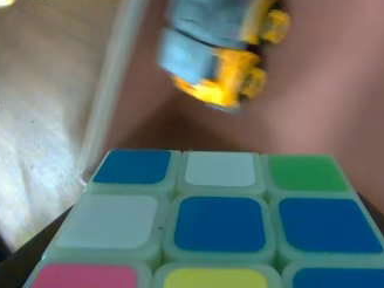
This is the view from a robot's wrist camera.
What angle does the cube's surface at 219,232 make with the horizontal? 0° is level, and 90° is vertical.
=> 70 deg.
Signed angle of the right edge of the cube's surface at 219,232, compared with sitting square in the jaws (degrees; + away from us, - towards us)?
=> -2
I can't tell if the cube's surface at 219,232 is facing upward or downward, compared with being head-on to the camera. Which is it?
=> Up.
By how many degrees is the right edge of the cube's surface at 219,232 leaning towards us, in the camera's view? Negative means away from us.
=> 2
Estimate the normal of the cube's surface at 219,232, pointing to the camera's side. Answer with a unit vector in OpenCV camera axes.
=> (-0.06, -0.82, -0.57)
